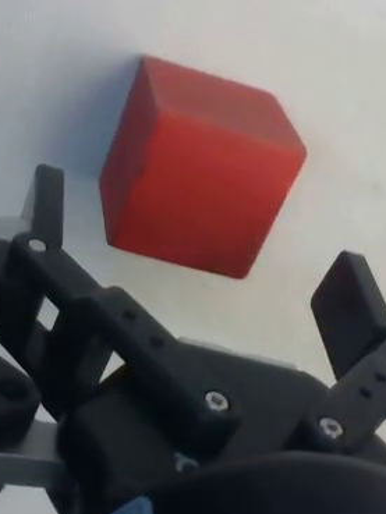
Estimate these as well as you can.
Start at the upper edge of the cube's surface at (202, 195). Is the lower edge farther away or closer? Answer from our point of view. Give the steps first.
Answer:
Normal (right, down, forward): [0.14, 0.53, -0.84]
Result: farther away
